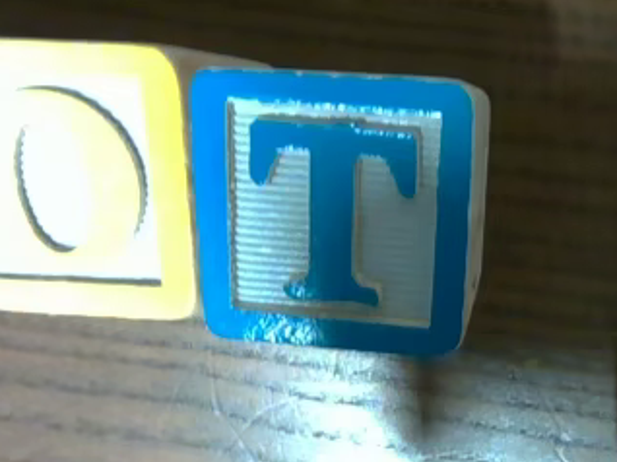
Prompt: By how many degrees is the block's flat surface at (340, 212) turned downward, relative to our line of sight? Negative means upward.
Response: 9

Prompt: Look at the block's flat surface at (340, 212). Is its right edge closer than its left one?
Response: yes

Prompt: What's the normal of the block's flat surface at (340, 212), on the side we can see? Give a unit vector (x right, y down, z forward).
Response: (-0.33, 0.18, -0.93)

